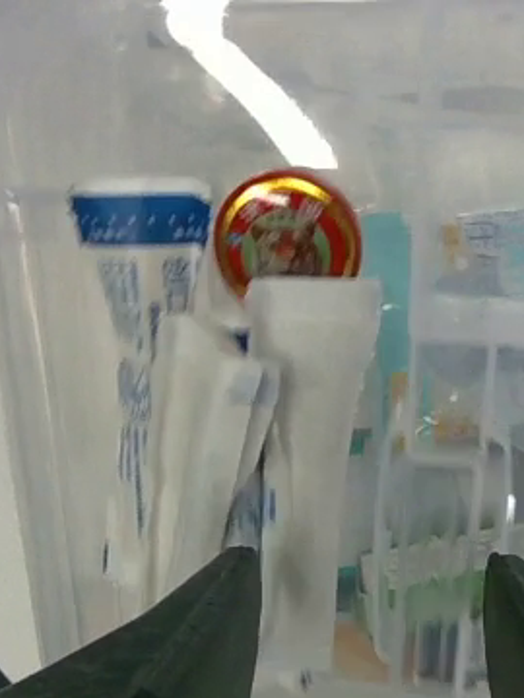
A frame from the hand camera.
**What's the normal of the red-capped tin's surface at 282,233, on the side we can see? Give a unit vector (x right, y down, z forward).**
x=-0.10, y=0.19, z=-0.98

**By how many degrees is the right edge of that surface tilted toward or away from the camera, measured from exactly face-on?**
4 deg toward the camera

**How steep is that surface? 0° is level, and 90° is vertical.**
7 deg

